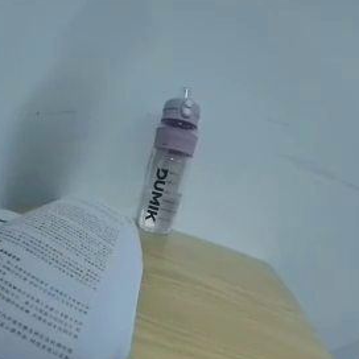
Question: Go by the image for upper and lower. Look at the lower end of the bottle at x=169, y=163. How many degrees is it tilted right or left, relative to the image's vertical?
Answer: Left by 13°.

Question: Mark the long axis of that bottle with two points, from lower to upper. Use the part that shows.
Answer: x=151, y=232 and x=186, y=87

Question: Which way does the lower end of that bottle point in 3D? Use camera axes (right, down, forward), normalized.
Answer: [-0.26, 0.97, -0.04]

